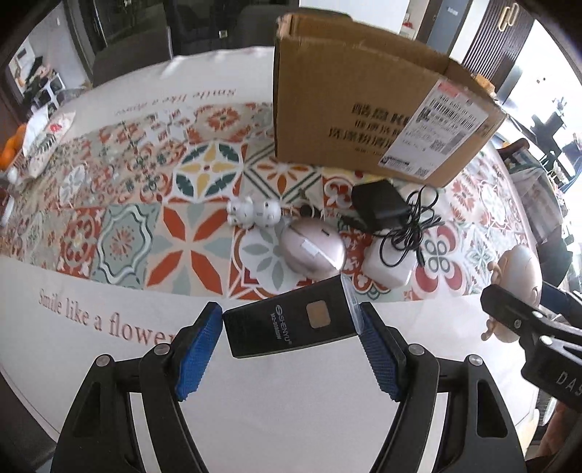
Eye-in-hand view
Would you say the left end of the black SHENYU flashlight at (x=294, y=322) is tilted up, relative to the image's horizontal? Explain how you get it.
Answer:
Ends: left (x=227, y=339); right (x=359, y=300)
Result: no
